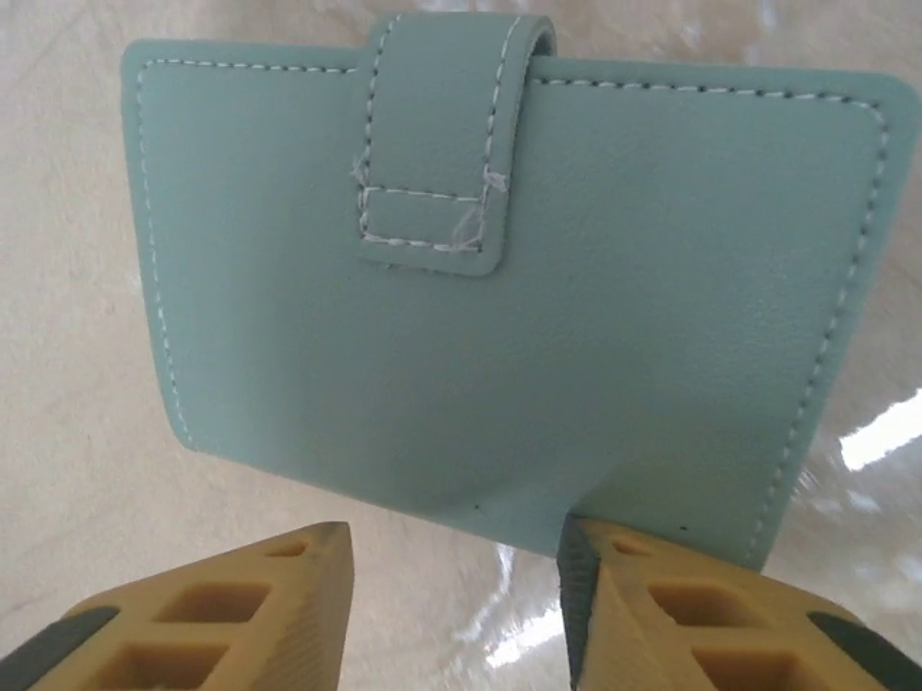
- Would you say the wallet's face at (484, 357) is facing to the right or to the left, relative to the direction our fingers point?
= to the left
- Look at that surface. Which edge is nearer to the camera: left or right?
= the right edge
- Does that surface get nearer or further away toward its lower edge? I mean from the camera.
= further away
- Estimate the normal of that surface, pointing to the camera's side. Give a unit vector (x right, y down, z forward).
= (-0.34, 0.36, -0.87)
